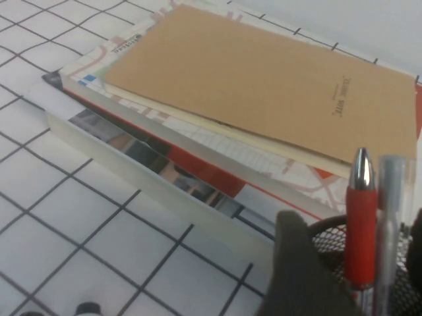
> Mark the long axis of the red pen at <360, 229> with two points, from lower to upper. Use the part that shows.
<359, 314> and <361, 148>
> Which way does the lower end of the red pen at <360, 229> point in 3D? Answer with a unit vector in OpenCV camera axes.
x=0.09, y=0.96, z=0.27
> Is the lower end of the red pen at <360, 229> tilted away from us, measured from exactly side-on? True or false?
true
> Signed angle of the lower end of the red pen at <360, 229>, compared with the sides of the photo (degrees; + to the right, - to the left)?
-1
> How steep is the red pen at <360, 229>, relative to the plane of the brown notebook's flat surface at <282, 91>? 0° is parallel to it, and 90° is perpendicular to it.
58 degrees
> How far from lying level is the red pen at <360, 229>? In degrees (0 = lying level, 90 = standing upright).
57 degrees
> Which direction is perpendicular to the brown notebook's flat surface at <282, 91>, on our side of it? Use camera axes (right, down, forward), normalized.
x=0.13, y=-0.71, z=-0.70
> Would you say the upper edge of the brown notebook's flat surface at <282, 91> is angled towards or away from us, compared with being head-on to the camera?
away from us
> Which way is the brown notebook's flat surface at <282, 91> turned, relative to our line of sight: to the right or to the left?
to the right
